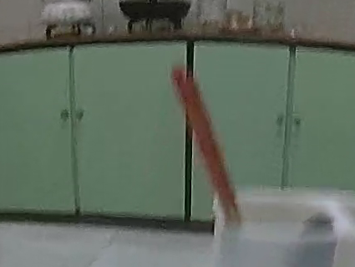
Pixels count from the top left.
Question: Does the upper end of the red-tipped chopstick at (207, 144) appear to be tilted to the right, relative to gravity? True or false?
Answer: false

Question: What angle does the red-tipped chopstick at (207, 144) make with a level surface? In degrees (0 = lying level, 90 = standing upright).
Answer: 62 degrees

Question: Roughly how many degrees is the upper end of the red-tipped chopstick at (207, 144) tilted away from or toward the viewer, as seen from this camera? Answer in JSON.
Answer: {"direction": "toward", "degrees": 31}

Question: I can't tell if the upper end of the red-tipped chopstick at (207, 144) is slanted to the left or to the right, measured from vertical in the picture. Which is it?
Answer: left

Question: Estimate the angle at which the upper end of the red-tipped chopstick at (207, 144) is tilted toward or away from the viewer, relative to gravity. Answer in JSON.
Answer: {"direction": "toward", "degrees": 22}

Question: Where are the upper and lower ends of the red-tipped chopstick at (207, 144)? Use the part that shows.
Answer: (178, 66) and (235, 222)

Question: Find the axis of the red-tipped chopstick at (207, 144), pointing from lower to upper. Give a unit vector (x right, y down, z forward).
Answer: x=-0.33, y=-0.82, z=-0.47

